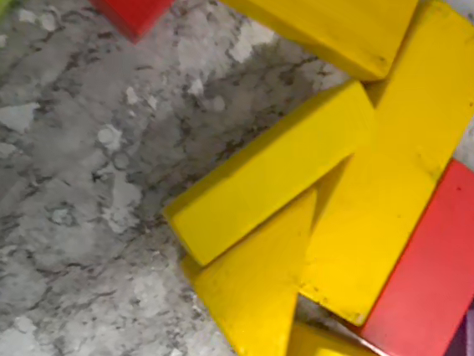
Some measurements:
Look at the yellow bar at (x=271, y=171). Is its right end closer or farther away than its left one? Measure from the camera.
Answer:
Farther away
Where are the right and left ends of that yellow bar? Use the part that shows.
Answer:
(x=365, y=91) and (x=184, y=246)
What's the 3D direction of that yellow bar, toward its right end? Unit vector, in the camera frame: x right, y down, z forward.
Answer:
(0.77, -0.61, 0.16)
